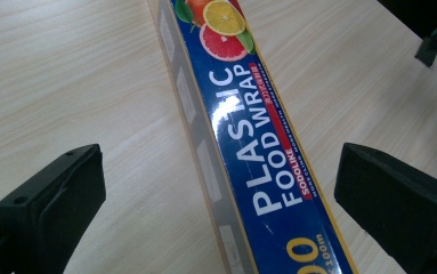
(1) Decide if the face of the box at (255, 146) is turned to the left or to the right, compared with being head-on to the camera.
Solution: to the right
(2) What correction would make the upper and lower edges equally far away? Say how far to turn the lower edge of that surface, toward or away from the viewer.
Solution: turn it 19° away from the viewer
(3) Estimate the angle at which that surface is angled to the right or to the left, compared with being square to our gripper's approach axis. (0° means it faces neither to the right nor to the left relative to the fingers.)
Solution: 8° to the right
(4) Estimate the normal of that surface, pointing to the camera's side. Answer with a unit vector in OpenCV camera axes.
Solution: x=0.19, y=-0.35, z=-0.92
